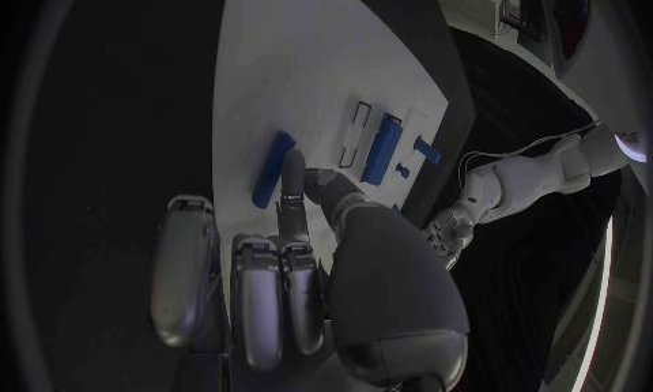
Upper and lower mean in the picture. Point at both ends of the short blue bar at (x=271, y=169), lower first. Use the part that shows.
(x=257, y=207) and (x=286, y=133)
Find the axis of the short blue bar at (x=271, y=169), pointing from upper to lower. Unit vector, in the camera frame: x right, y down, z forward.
(-0.51, 0.84, 0.21)
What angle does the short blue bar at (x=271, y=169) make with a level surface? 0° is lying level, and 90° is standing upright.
2°
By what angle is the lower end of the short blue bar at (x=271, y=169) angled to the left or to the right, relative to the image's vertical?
21° left
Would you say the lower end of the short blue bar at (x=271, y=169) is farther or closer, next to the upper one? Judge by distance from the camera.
farther
